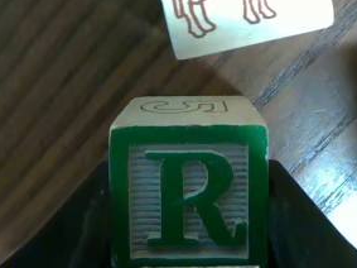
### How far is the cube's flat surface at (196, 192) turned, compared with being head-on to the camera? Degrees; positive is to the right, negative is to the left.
2

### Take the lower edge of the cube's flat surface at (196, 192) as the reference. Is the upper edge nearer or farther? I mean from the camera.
nearer

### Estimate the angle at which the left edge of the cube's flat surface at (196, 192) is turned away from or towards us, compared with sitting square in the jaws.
0°

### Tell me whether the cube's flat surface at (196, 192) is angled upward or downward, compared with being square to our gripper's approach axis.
upward

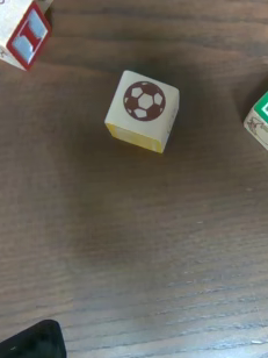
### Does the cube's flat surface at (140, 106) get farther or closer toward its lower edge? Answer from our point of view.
closer

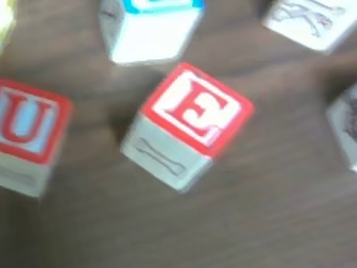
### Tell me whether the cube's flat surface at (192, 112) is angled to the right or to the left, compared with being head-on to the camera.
to the right

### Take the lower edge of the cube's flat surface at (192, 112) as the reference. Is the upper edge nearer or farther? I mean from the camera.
farther

